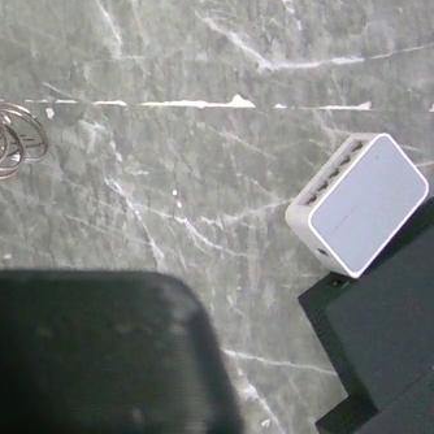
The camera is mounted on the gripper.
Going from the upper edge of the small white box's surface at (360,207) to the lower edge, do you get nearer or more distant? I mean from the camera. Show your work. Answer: Normal (right, down, forward): [0.62, 0.12, -0.77]
Result: More distant.
